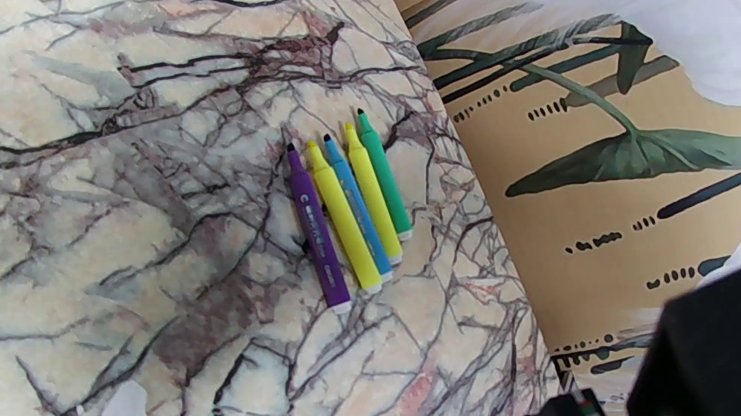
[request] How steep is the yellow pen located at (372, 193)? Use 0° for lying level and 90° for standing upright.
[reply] 3°
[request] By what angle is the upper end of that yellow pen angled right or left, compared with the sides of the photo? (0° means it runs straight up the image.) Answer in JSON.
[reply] {"direction": "left", "degrees": 21}
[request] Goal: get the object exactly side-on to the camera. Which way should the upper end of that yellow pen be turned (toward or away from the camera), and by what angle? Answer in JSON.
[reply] {"turn": "toward", "degrees": 12}
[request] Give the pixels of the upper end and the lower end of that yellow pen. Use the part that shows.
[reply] (346, 124) and (399, 262)
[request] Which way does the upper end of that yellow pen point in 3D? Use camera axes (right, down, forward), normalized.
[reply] x=-0.36, y=-0.92, z=0.17
